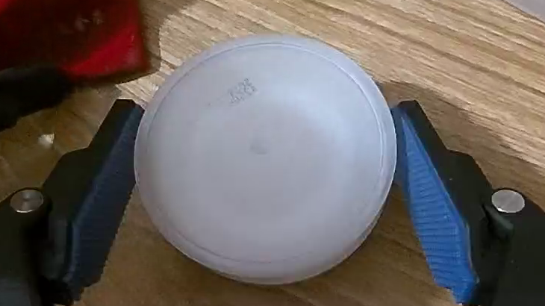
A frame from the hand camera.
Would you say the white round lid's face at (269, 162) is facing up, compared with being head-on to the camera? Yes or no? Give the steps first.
Normal (right, down, forward): (-0.15, -0.36, -0.92)
Result: Yes.
